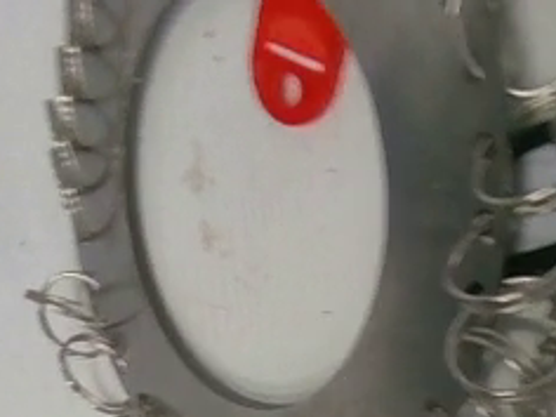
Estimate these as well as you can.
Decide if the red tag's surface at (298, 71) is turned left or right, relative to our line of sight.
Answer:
Left
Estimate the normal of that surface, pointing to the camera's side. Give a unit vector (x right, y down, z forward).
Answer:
x=-0.73, y=0.07, z=-0.68
